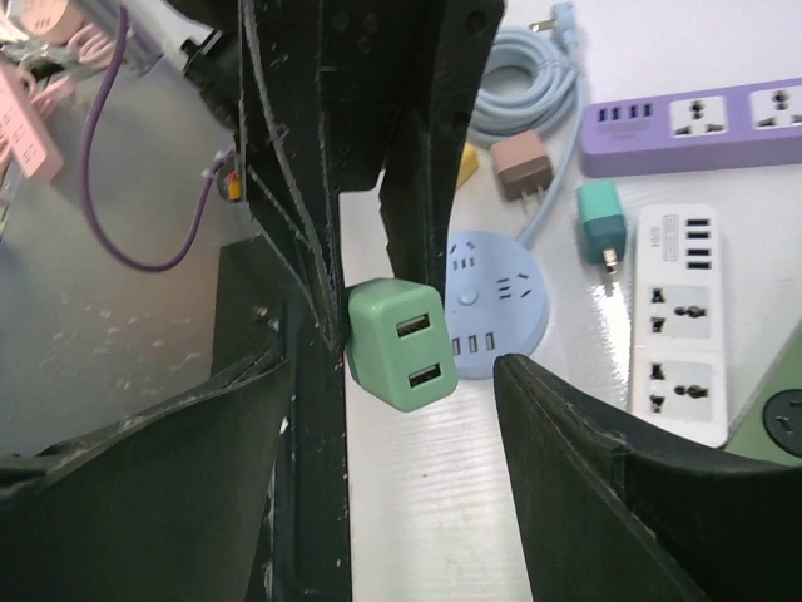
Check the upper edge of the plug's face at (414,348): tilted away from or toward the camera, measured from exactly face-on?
toward the camera
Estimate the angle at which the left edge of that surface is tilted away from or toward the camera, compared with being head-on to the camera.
toward the camera by 23 degrees
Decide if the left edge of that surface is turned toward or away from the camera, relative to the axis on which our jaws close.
toward the camera
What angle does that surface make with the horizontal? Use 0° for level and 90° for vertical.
51 degrees
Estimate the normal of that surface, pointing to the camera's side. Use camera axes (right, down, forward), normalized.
x=0.37, y=0.10, z=-0.92
